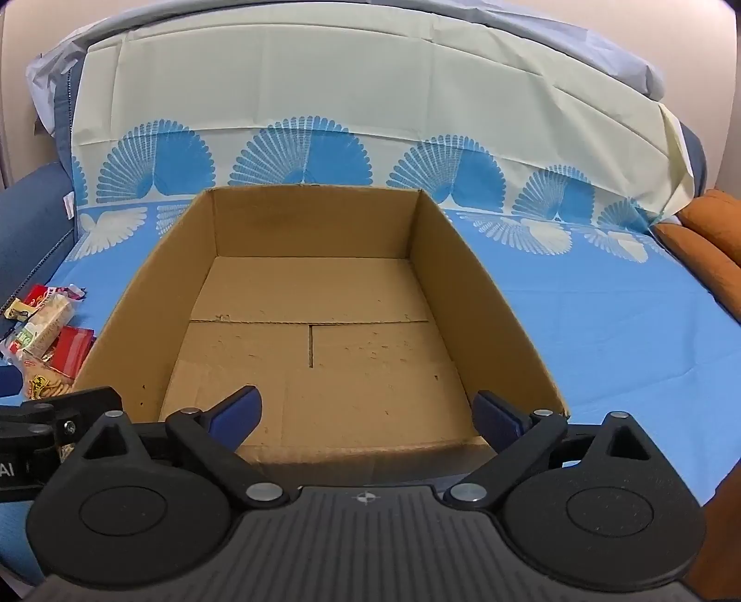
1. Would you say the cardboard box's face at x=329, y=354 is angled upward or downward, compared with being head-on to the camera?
up
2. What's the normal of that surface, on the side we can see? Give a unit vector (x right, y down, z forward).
x=0.08, y=-0.78, z=-0.62
